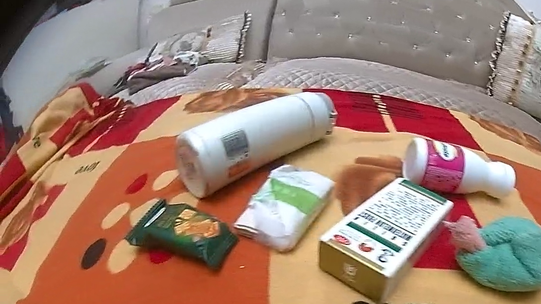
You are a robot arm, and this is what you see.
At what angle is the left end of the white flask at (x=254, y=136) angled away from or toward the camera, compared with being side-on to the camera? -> 36 degrees toward
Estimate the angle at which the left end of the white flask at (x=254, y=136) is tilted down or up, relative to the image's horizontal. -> 24 degrees down
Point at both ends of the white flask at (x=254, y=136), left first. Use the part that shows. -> (x=179, y=175) and (x=334, y=107)
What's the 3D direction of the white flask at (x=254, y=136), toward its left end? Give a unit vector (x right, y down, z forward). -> [-0.75, 0.34, -0.57]
